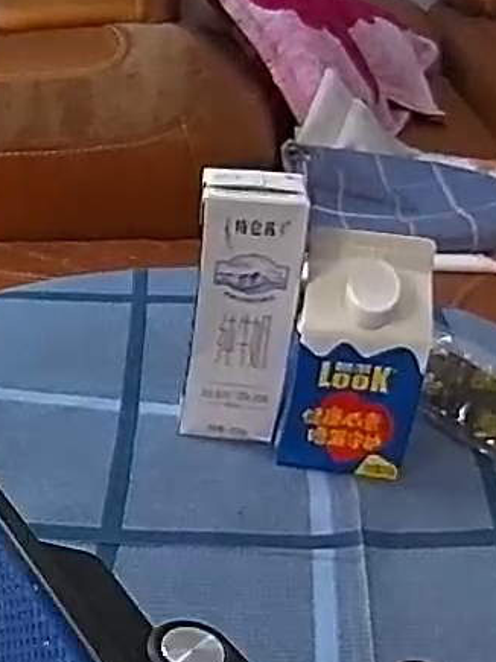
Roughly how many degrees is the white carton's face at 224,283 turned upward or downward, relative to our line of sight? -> 26° down
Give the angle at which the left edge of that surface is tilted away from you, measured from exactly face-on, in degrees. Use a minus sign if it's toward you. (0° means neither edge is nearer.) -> 0
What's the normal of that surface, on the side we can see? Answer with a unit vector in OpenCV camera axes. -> x=0.01, y=0.48, z=-0.88
